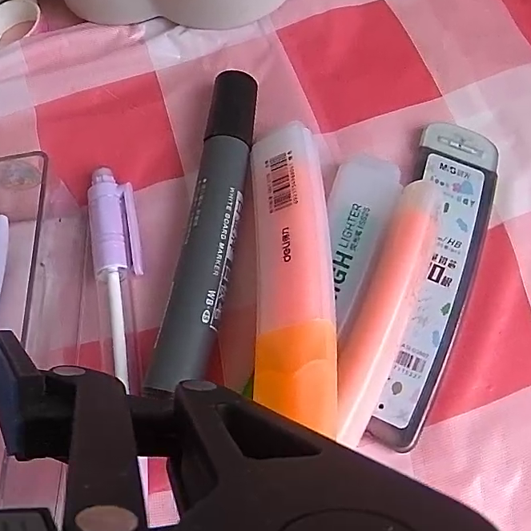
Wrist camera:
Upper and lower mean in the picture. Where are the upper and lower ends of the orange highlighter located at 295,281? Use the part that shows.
281,123 and 292,439
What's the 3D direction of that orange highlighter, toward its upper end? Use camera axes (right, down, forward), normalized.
[-0.03, -0.85, 0.53]
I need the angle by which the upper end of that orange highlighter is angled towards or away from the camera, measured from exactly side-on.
32 degrees away.
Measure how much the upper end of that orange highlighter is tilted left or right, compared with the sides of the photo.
2 degrees left.
